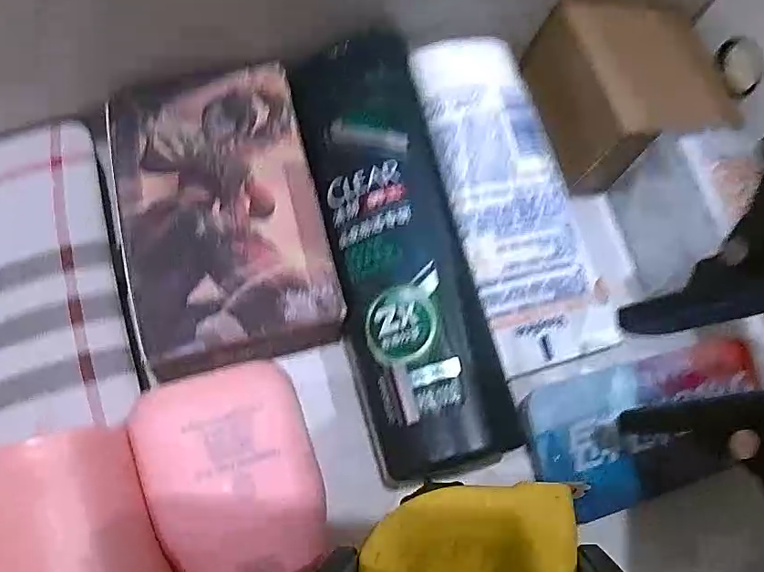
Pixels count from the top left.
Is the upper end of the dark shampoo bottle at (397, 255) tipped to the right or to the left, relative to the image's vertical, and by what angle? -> to the left by 15 deg
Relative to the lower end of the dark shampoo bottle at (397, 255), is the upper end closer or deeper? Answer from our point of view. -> deeper
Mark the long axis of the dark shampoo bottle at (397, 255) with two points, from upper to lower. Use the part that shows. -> (341, 37) and (457, 474)
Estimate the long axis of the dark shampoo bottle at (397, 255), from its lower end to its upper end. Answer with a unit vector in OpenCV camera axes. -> x=-0.25, y=-0.93, z=0.27
